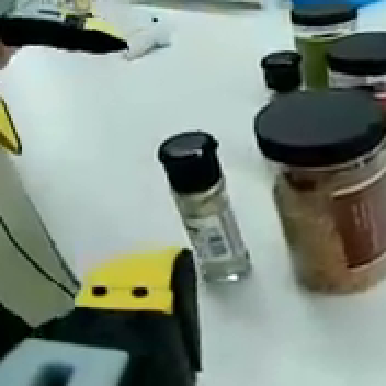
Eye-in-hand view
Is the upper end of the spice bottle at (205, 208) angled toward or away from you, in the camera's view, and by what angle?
Toward me by 34°.
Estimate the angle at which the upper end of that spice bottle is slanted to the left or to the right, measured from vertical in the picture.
To the left by 18°.
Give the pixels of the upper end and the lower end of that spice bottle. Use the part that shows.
(183, 133) and (231, 281)
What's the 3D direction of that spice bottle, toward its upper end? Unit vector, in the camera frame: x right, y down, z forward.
x=-0.24, y=-0.82, z=-0.51
